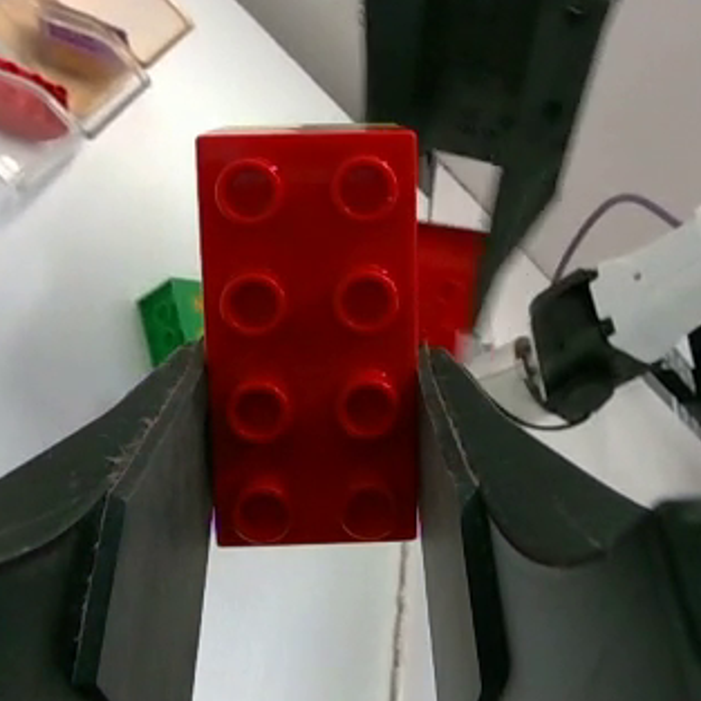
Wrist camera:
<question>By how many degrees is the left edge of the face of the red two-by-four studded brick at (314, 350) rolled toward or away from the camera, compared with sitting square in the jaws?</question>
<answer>2° toward</answer>
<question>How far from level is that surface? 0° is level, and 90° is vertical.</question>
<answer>63°</answer>
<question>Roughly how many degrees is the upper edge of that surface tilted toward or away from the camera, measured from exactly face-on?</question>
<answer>14° toward</answer>
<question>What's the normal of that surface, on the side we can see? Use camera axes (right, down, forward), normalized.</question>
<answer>(0.03, 0.24, -0.97)</answer>
